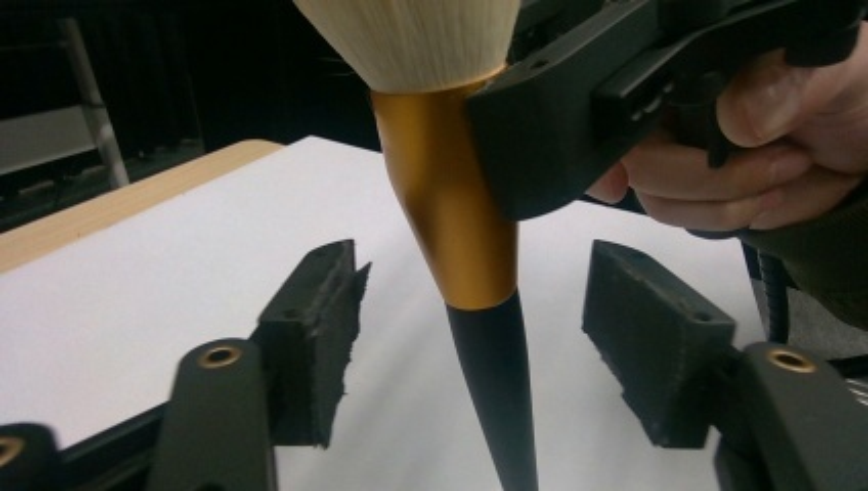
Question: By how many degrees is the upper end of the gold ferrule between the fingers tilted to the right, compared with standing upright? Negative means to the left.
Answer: -24

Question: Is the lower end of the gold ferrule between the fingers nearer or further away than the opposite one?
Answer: further away

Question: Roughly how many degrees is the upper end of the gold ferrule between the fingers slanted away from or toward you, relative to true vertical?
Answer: toward me by 2 degrees

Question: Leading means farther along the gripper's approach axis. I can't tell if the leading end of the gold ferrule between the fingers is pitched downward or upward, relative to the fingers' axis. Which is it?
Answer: downward

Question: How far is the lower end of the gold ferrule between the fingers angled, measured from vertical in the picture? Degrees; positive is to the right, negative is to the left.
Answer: 21

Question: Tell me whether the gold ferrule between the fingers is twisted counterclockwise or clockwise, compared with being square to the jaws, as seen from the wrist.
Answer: counterclockwise

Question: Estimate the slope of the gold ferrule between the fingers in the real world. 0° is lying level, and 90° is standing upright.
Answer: 66 degrees

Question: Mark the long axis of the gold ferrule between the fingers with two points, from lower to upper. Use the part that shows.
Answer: 490,306 and 404,79

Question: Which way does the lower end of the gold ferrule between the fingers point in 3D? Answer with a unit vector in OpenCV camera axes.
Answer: (0.34, 0.79, 0.52)

